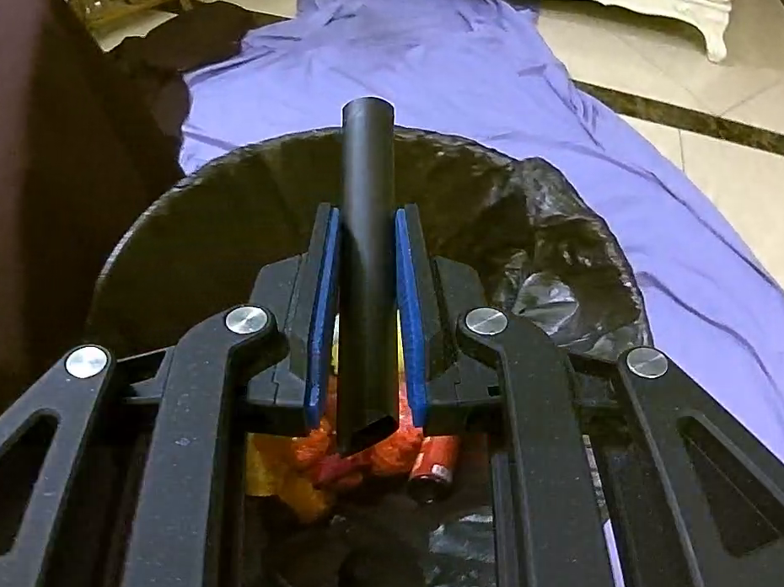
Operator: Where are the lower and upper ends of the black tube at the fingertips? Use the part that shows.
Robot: (370,454) and (367,97)
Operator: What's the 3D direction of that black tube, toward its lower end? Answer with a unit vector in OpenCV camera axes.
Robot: x=0.03, y=0.97, z=-0.25
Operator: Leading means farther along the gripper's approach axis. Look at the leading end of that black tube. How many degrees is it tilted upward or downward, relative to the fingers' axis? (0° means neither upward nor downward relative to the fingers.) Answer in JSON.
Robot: {"direction": "up", "degrees": 38}
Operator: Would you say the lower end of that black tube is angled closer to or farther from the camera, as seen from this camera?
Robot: closer
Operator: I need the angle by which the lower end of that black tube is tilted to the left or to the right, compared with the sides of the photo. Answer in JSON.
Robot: {"direction": "none", "degrees": 0}
